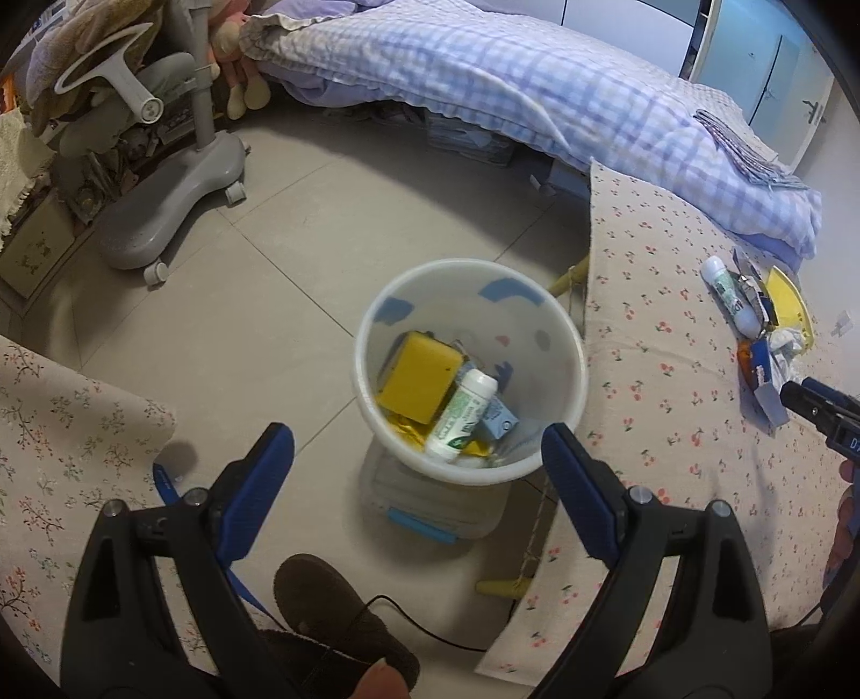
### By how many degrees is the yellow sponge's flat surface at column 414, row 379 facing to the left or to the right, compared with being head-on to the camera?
7° to the left

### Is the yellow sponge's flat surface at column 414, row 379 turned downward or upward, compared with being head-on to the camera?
Downward

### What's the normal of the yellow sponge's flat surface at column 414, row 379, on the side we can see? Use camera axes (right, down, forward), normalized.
[-0.07, 0.23, -0.97]

